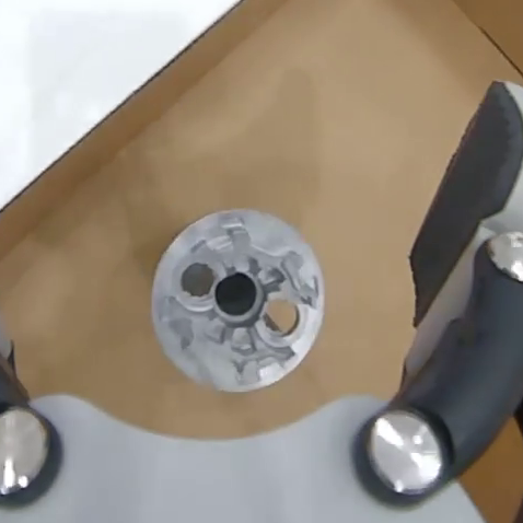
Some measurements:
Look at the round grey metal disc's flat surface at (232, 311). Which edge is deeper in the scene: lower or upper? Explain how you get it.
Normal (right, down, forward): x=0.12, y=0.22, z=-0.97
Result: lower
